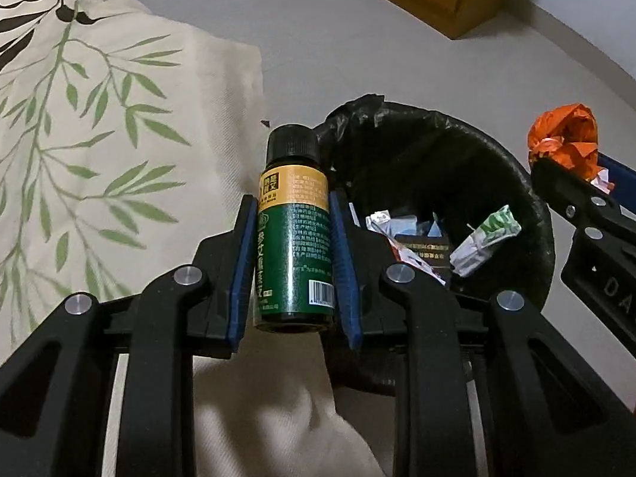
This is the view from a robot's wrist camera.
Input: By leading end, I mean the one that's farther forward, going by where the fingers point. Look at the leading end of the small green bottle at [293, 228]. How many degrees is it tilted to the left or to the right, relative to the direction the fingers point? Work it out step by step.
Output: Ends: upper [292, 124]; lower [294, 332]
Axis, lower to upper (right, down, forward): [-0.05, -0.92, 0.40]
Fingers: [-0.07, -0.57, 0.82]
Result: 0 degrees
